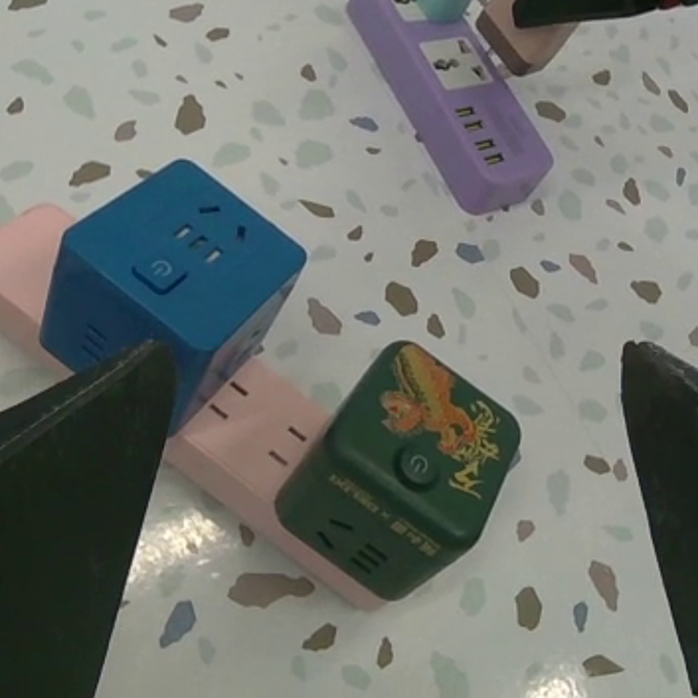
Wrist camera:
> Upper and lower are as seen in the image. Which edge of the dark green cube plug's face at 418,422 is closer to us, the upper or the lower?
Lower
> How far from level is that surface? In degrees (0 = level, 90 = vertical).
9 degrees
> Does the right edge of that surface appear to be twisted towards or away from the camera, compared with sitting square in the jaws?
Away
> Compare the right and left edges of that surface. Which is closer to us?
Left
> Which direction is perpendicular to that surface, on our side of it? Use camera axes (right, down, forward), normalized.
(0.34, -0.49, -0.80)
